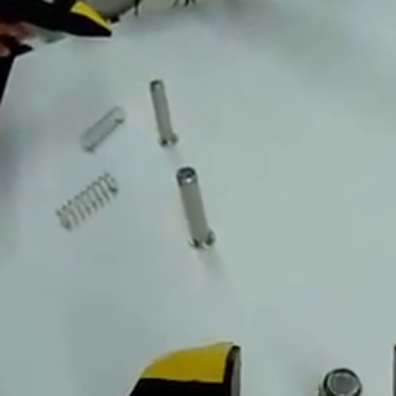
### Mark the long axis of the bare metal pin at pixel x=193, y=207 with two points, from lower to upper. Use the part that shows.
x=204, y=247 and x=184, y=167

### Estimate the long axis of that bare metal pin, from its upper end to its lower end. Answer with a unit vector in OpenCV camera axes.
x=0.16, y=0.71, z=0.68

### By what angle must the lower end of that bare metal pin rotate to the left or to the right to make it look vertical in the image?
turn it to the left by 14°

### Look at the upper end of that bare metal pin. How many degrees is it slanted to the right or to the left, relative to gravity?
0°

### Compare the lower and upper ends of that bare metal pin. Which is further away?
the lower end

